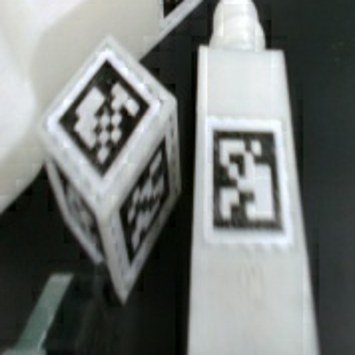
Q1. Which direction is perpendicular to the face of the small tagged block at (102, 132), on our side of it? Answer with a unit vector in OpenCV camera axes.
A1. (-0.08, -0.57, -0.81)

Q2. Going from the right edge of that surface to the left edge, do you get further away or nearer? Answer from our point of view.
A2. Further away

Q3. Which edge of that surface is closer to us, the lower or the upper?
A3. Lower

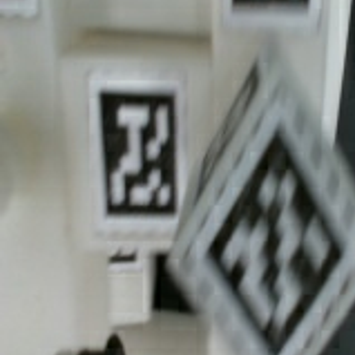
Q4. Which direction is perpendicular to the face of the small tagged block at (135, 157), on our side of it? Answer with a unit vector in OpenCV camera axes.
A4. (-0.14, 0.29, -0.95)

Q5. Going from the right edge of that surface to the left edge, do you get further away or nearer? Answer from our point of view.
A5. Further away

